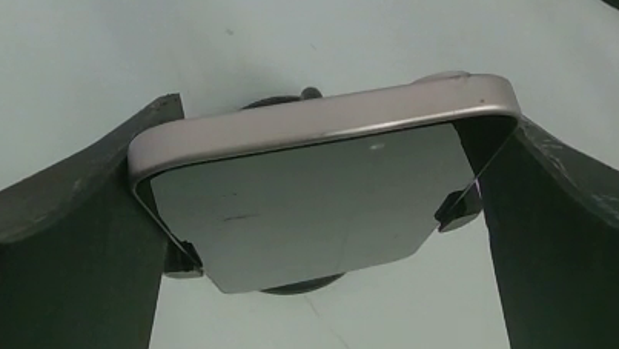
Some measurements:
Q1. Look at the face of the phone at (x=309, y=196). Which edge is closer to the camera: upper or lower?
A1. upper

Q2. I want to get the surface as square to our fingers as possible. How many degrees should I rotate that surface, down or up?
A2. turn it up by 7°

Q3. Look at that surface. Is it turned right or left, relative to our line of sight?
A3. right

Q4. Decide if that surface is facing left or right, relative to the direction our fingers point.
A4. right

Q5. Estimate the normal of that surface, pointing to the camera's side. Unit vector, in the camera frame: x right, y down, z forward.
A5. x=0.16, y=0.93, z=-0.33

